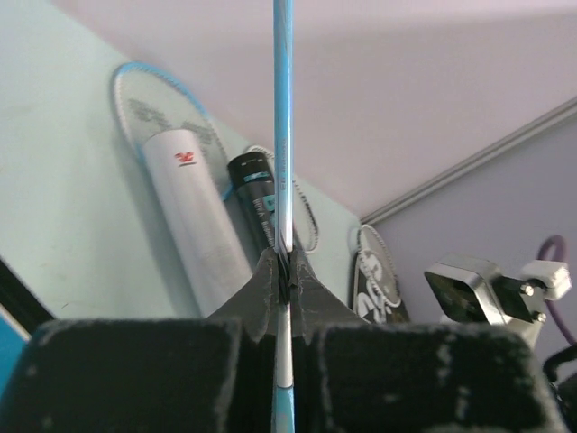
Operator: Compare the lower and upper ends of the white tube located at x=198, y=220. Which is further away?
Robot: upper
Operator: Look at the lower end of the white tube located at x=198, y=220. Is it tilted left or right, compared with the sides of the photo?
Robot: right
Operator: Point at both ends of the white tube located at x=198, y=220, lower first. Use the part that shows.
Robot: x=230, y=306 and x=165, y=131
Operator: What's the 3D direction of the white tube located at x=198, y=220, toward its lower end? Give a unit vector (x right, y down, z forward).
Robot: (0.39, 0.90, -0.19)
